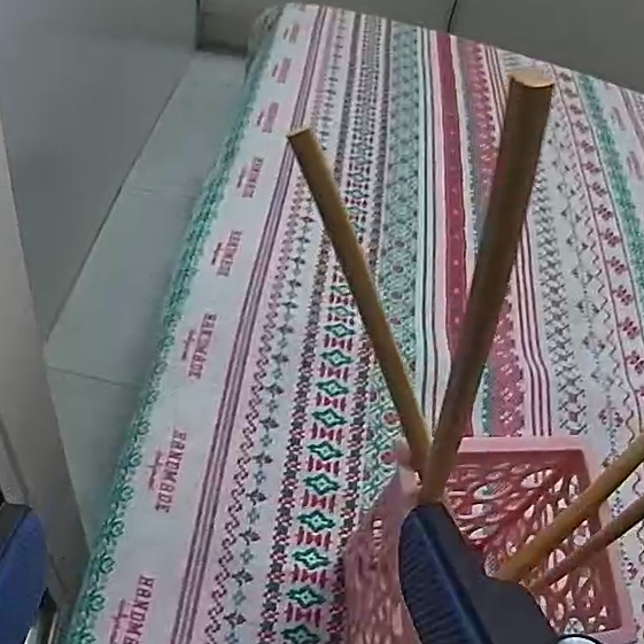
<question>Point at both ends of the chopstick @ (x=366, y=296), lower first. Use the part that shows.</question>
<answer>(x=427, y=466) and (x=298, y=129)</answer>
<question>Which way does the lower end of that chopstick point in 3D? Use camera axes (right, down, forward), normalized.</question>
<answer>[0.35, 0.85, 0.40]</answer>
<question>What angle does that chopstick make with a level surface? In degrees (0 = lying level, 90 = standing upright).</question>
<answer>49 degrees.</answer>
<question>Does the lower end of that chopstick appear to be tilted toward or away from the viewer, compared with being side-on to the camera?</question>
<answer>Away.</answer>
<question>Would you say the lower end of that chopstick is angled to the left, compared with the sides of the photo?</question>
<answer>No.</answer>
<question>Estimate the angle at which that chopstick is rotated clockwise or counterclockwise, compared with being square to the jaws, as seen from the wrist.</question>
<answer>CCW by 25 degrees.</answer>
